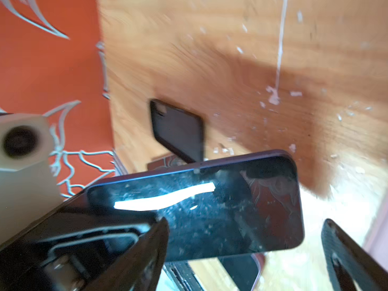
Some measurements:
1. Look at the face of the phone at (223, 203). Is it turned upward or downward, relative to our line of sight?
down
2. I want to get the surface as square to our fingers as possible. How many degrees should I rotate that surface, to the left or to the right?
turn it 6 deg right
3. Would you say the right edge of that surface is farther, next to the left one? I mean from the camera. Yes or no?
no
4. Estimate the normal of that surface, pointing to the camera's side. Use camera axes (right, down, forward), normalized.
x=-0.35, y=0.32, z=-0.88
